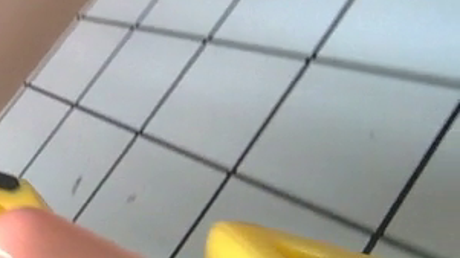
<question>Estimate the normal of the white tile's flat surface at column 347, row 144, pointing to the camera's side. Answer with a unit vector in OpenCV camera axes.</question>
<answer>[-0.47, -0.56, -0.69]</answer>
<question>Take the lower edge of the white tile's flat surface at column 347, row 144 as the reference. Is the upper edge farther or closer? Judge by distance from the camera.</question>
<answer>farther</answer>
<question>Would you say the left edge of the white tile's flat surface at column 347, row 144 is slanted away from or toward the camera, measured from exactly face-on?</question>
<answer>away from the camera</answer>
